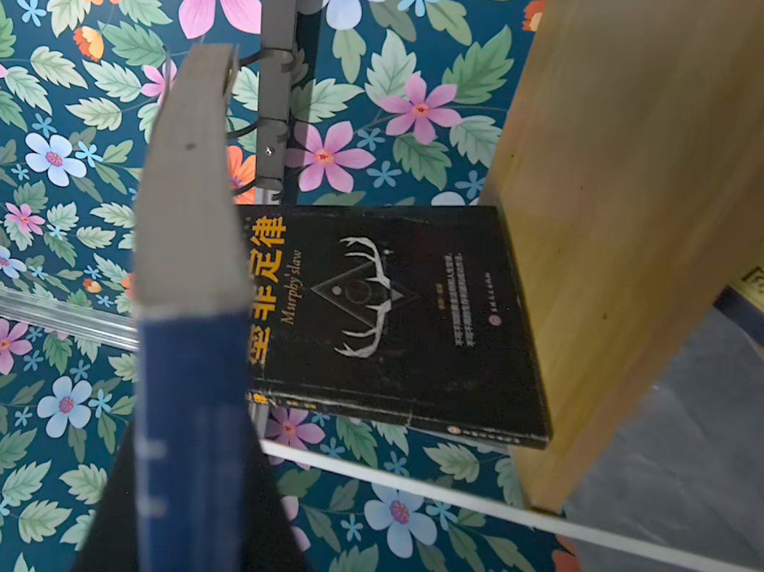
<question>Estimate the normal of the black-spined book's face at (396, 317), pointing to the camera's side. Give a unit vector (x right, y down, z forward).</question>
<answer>[-0.04, -0.57, -0.82]</answer>
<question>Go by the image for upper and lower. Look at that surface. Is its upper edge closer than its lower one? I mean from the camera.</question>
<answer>no</answer>
